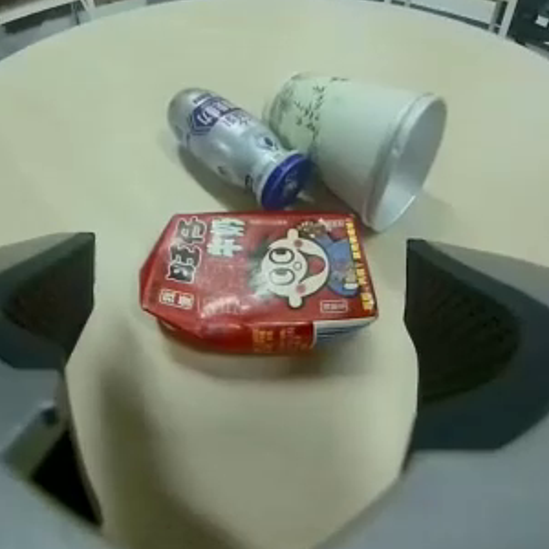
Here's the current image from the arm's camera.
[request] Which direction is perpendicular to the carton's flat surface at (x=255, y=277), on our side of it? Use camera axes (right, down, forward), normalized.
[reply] x=0.02, y=-0.41, z=-0.91
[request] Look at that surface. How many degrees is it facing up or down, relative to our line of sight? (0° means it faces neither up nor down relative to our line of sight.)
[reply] 24 degrees up
